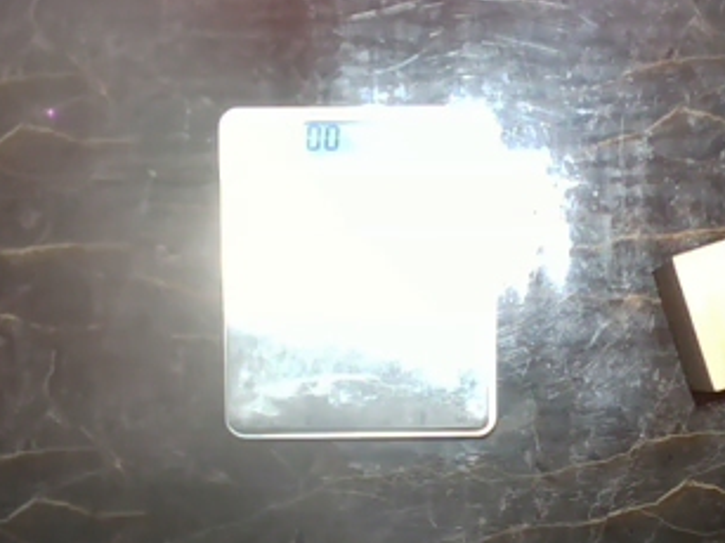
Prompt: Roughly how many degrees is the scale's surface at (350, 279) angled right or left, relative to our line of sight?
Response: left by 6°

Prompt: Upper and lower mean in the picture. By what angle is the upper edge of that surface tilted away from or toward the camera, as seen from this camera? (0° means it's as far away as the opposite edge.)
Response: away by 8°

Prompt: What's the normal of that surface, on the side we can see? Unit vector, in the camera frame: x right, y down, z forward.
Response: [-0.09, -0.15, -0.98]

